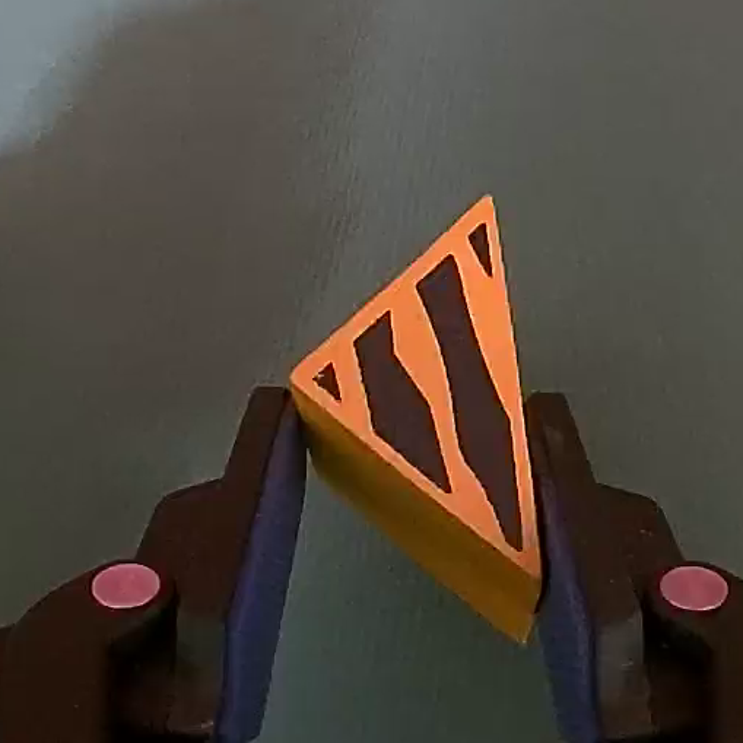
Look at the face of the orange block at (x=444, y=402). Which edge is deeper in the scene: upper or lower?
Upper
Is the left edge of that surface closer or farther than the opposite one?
Closer
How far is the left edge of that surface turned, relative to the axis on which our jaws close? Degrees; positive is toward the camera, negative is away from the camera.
8
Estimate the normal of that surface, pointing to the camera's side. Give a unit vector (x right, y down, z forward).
(0.11, -0.57, -0.82)
